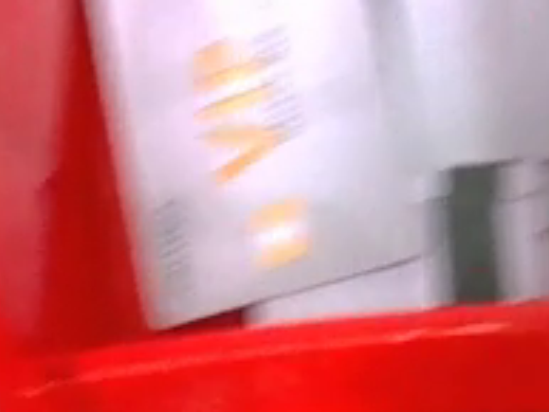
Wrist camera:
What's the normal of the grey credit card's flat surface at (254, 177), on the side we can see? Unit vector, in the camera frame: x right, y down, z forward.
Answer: (-0.18, -0.35, -0.92)
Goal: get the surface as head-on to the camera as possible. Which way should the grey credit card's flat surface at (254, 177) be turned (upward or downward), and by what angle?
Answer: Turn it downward by 22 deg
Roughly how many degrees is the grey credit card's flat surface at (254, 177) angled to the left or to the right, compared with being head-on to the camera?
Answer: To the left by 12 deg
